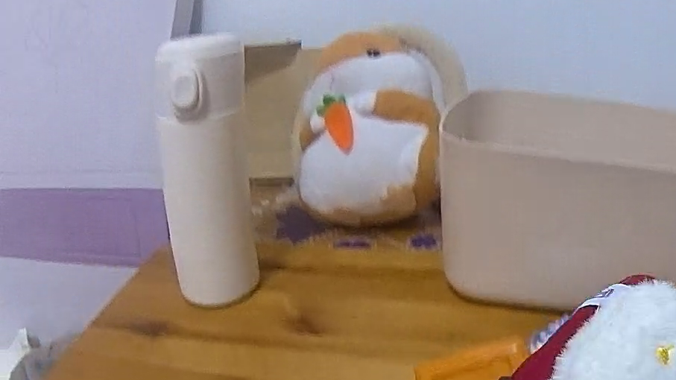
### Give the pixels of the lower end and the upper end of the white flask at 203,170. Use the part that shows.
222,305 and 199,35

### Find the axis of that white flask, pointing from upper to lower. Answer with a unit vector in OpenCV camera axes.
(0.02, 0.92, 0.38)

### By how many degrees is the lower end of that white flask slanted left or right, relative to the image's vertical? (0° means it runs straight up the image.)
5° right.

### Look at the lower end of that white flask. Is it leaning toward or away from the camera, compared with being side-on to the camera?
Away from the camera.

